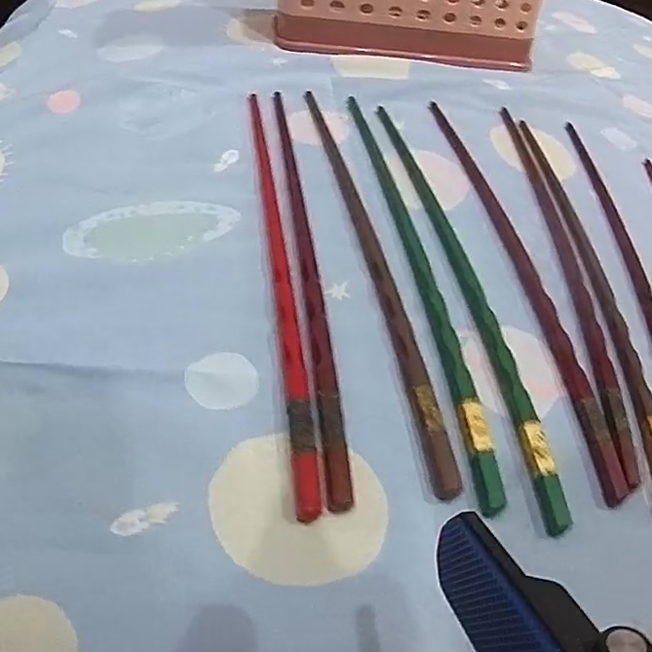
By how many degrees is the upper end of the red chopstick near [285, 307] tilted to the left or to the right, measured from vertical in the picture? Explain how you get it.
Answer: Ends: upper [251, 94]; lower [310, 521]
Result: 8° to the left
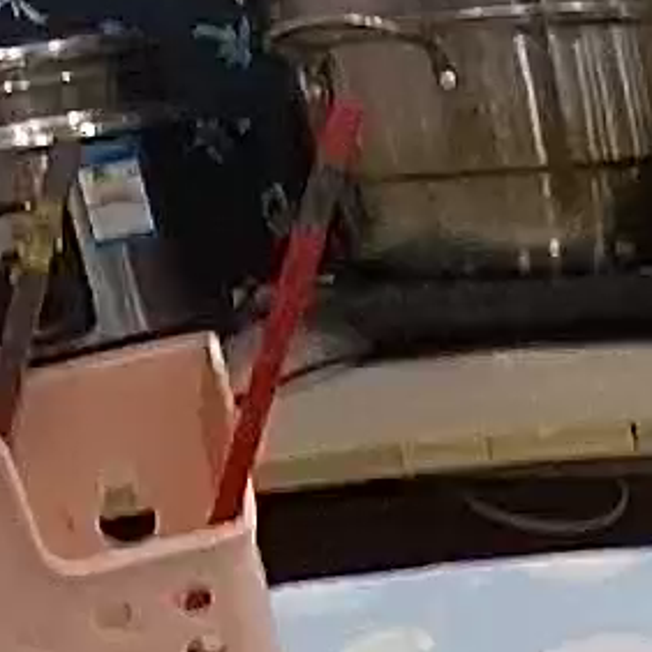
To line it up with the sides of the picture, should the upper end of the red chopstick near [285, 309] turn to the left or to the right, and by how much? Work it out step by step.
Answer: Ends: upper [352, 96]; lower [219, 526]
Result: turn it 17° to the left
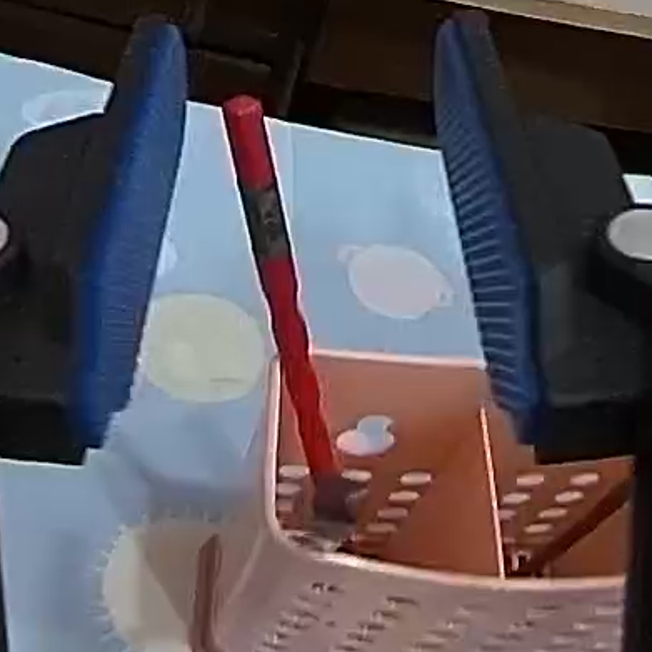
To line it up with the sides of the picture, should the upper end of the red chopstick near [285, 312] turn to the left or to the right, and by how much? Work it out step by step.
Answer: Ends: upper [239, 96]; lower [336, 524]
Result: turn it 13° to the right
